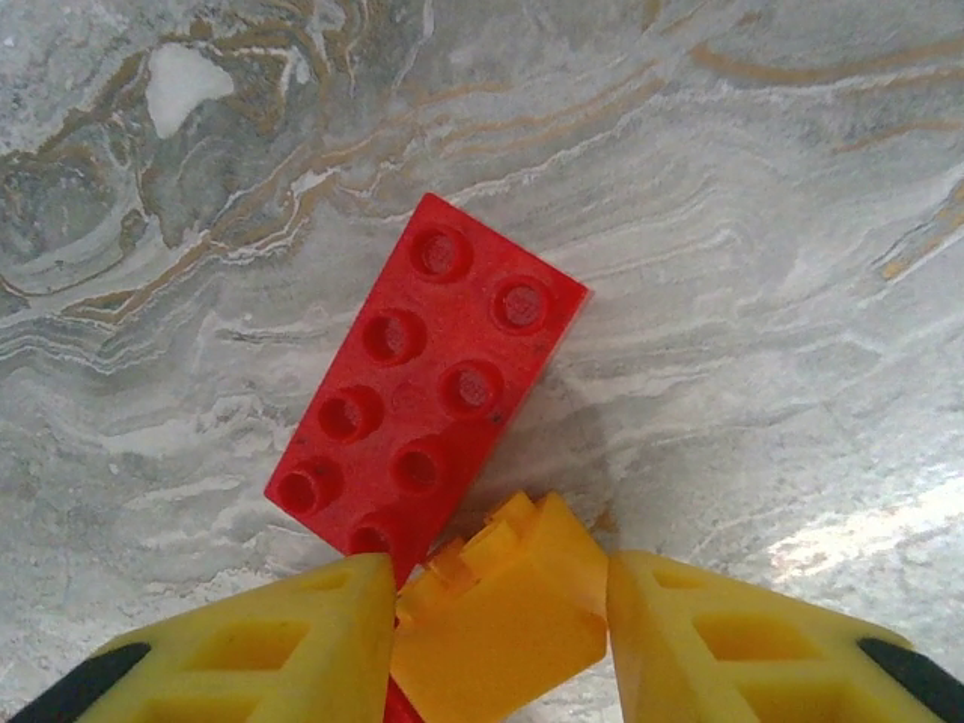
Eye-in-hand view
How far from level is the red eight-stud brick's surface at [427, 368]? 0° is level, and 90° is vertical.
2°
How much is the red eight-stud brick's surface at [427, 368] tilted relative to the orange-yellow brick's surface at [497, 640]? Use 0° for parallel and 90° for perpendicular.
12°
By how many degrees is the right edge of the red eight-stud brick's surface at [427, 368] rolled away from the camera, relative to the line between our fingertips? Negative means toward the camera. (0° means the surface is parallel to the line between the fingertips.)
-11
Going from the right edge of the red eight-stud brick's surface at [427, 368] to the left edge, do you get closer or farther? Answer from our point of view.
Farther
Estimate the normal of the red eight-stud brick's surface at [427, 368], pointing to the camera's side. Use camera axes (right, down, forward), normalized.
(-0.22, 0.09, -0.97)
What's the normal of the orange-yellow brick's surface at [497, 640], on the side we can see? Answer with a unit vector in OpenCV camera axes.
(-0.10, 0.25, -0.96)
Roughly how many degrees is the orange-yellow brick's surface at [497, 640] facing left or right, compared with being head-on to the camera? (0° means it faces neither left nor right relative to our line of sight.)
5° left
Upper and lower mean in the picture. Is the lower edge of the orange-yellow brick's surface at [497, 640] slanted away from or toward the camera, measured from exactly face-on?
Away from the camera
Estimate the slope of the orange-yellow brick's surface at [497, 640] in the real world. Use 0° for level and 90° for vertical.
12°
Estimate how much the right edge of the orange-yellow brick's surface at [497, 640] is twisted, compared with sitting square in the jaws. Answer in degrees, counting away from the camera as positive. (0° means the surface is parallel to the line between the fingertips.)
-4
